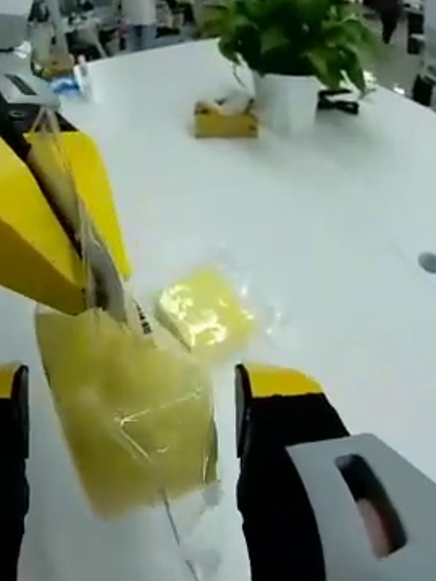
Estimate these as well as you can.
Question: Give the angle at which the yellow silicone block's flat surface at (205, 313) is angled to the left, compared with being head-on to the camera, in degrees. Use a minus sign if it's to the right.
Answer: -1

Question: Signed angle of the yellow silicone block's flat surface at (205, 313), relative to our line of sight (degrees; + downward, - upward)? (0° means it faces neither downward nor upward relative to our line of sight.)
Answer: -38

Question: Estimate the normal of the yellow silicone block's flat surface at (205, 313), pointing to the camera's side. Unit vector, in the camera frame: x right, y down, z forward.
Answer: (0.03, -0.66, -0.75)

